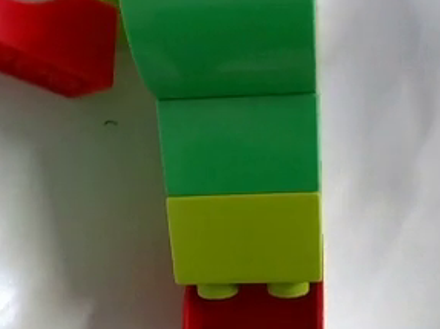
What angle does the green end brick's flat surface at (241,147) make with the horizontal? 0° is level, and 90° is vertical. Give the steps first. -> Normal (right, down, forward): [-0.14, 0.10, -0.99]
Up: [0.75, -0.12, -0.65]
Result: 58°
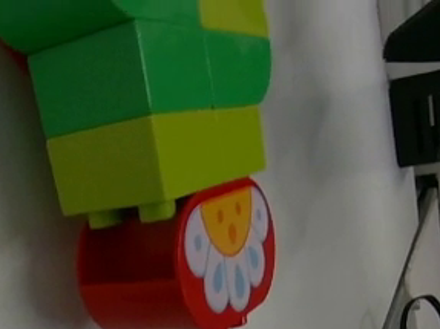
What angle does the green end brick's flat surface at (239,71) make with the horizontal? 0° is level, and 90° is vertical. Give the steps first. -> Normal (right, down, forward): [0.88, -0.14, -0.45]
Up: [0.89, -0.15, -0.44]
Result: 1°
